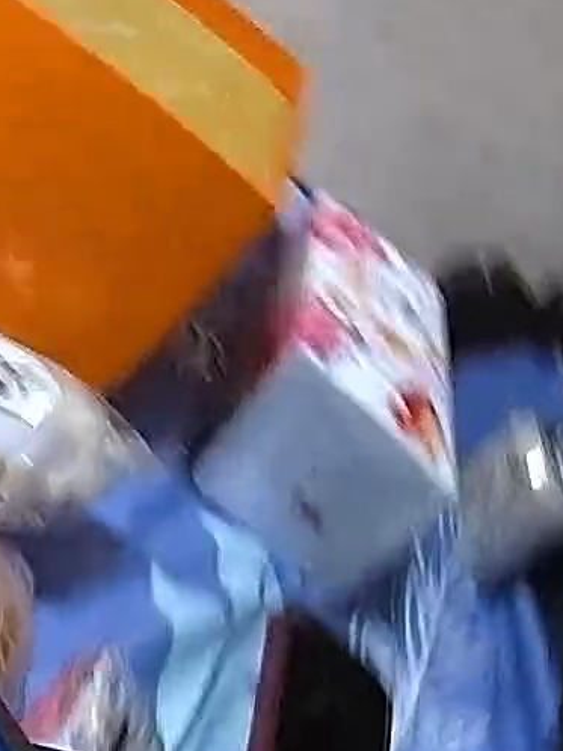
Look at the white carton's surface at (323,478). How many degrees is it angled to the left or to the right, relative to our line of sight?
6° left
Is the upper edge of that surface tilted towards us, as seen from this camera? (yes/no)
Yes
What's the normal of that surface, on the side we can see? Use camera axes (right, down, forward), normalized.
(-0.10, 0.49, -0.87)
